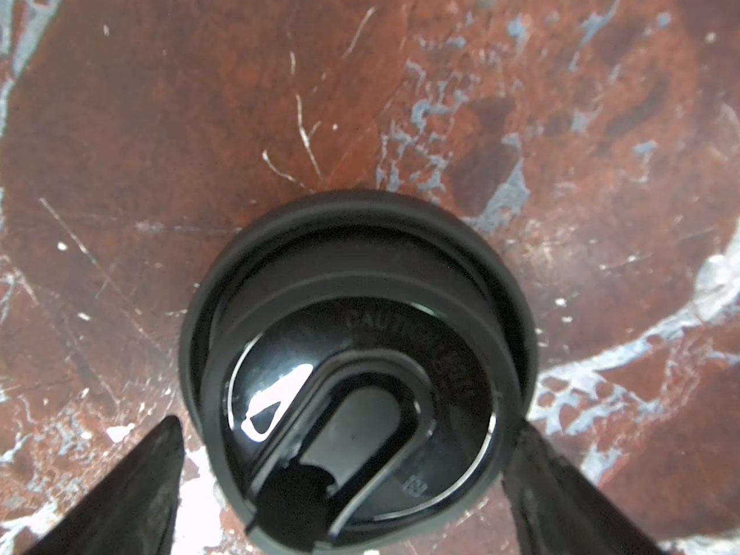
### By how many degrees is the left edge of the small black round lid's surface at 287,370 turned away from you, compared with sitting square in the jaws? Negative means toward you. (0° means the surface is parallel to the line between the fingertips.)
0

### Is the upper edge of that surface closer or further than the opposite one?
Closer.

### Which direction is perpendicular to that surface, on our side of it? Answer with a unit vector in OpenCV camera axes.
[0.07, 0.38, -0.92]

